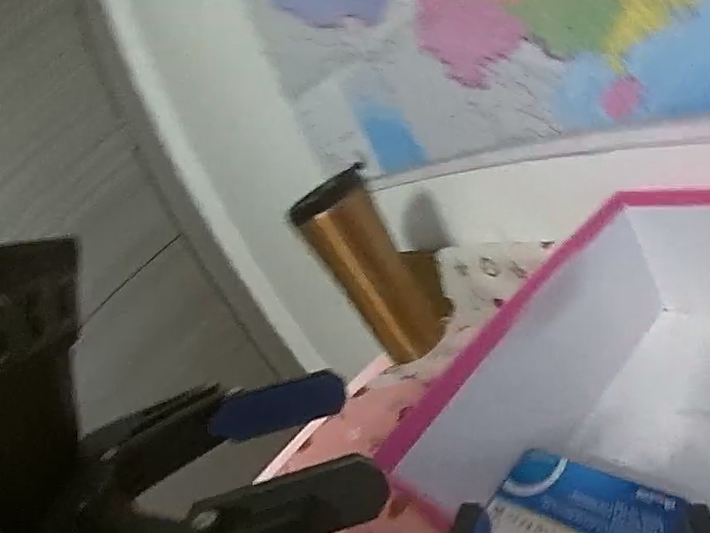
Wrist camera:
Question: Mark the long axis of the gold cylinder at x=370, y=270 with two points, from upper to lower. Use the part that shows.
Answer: x=318, y=187 and x=426, y=353

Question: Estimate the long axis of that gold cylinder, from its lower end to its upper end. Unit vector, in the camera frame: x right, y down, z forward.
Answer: (-0.54, -0.78, -0.31)

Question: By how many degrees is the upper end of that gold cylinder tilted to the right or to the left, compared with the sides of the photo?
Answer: Left by 33 deg

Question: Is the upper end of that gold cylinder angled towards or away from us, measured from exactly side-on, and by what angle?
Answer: Towards by 20 deg

